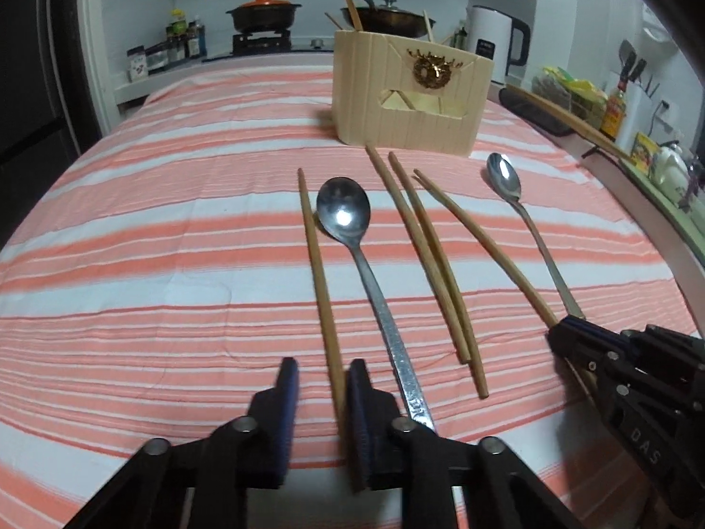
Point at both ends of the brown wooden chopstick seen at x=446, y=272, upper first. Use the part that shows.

x=390, y=152 and x=486, y=397

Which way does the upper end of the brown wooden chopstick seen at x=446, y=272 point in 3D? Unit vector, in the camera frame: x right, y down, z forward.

(-0.10, -0.72, 0.69)

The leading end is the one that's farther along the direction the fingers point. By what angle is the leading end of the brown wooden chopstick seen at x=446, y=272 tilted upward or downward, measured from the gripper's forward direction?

36° up.

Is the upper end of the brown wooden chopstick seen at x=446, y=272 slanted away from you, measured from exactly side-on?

Yes.

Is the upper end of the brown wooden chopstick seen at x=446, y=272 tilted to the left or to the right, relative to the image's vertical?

Left.

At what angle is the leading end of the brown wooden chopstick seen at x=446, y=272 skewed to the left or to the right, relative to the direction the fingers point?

2° left.

